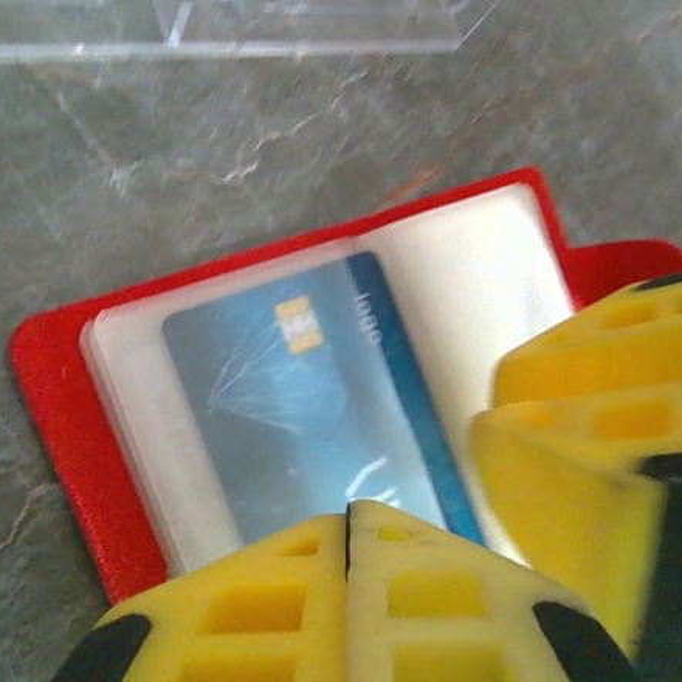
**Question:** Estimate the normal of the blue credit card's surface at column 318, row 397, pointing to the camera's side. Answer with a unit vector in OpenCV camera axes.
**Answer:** (0.47, -0.18, -0.86)

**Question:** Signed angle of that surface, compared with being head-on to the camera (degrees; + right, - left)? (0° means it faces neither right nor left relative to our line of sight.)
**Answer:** 26

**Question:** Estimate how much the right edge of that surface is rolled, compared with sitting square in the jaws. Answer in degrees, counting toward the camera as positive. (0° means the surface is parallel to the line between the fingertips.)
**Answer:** -31

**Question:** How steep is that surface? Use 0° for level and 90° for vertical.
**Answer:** 5 deg

